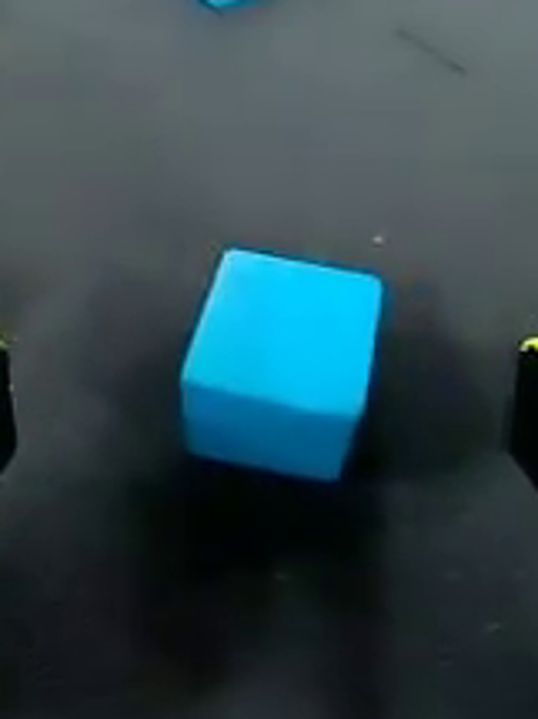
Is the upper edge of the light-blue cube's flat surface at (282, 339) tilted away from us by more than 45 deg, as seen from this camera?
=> No.
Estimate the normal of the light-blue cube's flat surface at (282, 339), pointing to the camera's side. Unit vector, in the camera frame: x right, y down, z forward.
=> [0.05, -0.51, -0.86]
